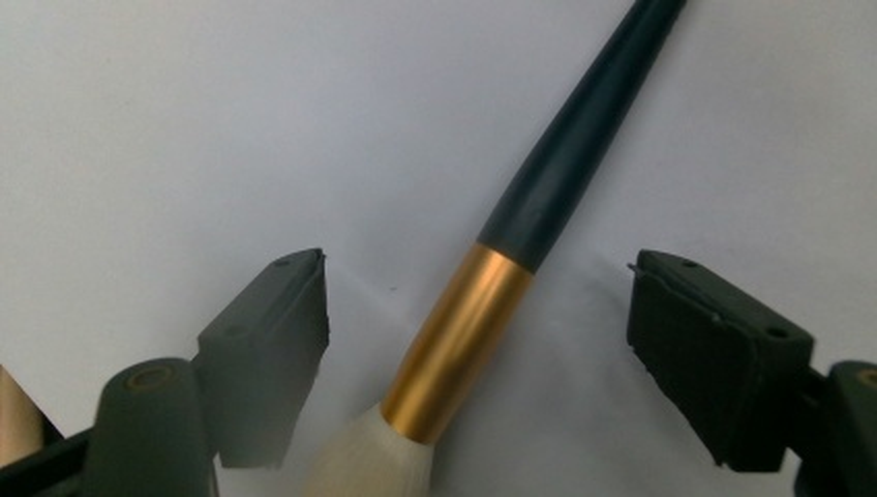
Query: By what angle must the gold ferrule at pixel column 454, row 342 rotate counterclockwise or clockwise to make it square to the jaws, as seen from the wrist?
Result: Turn it counterclockwise by 32 degrees
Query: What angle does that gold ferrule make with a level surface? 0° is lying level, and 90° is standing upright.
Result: 7 degrees
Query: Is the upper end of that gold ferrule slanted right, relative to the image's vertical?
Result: Yes
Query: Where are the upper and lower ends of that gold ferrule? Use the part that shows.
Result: column 504, row 256 and column 401, row 434
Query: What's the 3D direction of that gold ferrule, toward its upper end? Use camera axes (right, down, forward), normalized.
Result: x=0.50, y=-0.86, z=0.06
